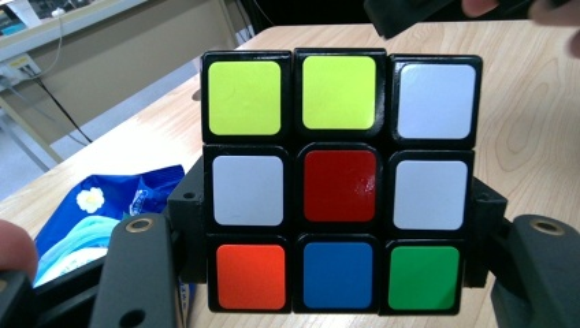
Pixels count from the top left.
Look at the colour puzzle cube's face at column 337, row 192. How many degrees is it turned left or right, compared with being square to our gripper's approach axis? 3° left
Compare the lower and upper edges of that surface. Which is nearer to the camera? upper
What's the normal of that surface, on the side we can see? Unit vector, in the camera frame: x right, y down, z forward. (-0.05, 0.16, -0.99)
